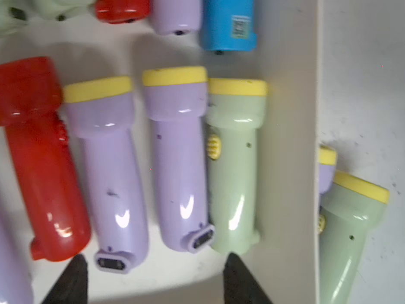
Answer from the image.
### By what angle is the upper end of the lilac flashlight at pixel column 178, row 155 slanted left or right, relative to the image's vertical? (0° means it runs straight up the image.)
Left by 1°.

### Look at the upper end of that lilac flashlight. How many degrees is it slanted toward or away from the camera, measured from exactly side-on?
Toward the camera by 17°.

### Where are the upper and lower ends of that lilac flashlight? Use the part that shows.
column 176, row 67 and column 180, row 253

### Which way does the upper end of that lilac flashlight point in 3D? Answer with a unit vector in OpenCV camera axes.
[0.00, -0.96, -0.26]

